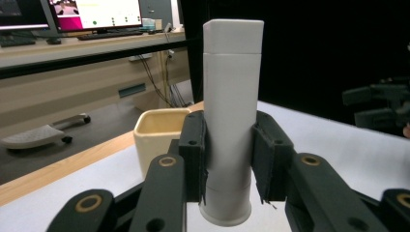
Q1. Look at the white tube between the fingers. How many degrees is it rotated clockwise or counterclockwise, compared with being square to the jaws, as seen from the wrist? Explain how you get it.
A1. Ends: upper (232, 19); lower (226, 226)
Axis, lower to upper (right, down, forward): [0.00, -0.97, -0.25]
Fingers: [0.00, -0.30, 0.95]
Result: 0 degrees.

